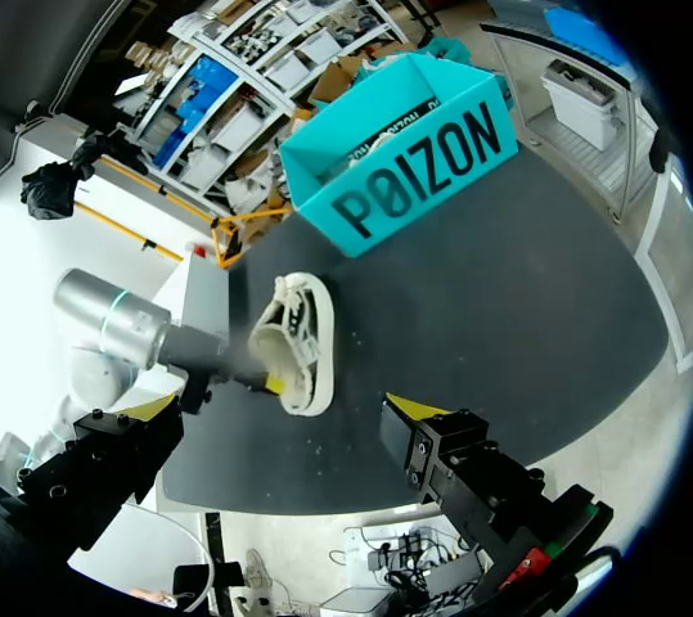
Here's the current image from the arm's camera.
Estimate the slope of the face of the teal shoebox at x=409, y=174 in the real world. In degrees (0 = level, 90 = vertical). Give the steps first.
Normal (right, down, forward): x=0.19, y=0.81, z=-0.55
Up: x=-0.54, y=-0.36, z=-0.76
Result: 89 deg

